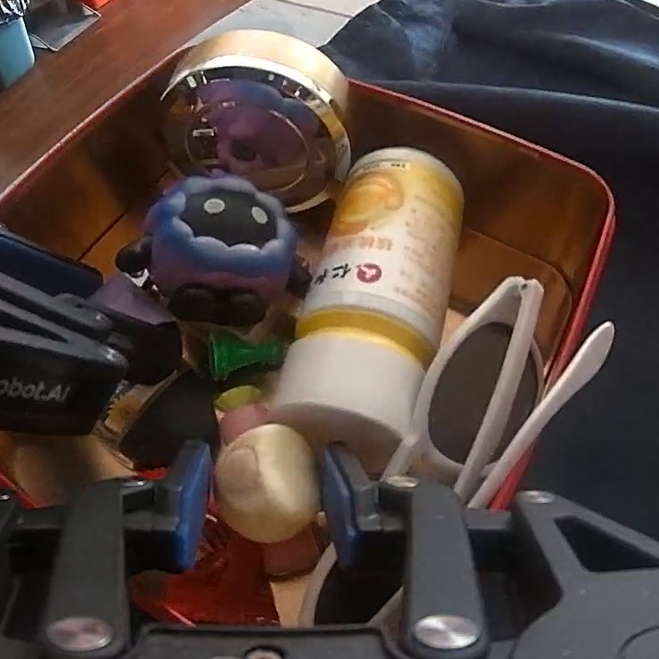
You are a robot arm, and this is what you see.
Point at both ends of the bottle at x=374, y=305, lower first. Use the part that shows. x=329, y=460 and x=413, y=149
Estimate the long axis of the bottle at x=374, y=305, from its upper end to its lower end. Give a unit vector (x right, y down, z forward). (-0.26, 0.83, -0.49)
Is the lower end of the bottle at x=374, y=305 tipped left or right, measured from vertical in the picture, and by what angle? Left by 15 degrees
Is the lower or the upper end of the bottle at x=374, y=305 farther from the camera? Upper
